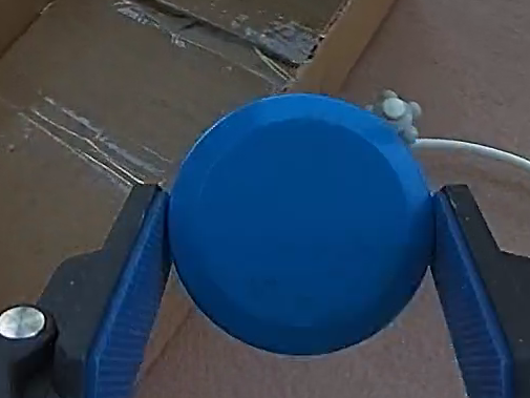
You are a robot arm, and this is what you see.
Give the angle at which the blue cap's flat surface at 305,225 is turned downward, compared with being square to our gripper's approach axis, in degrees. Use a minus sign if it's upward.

-29

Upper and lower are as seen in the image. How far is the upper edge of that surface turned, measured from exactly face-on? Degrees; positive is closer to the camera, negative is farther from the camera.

3

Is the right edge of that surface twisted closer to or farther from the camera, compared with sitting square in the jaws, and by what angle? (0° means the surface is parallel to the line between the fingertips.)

0 degrees

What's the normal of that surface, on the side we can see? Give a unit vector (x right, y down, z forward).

[-0.05, 0.01, -1.00]

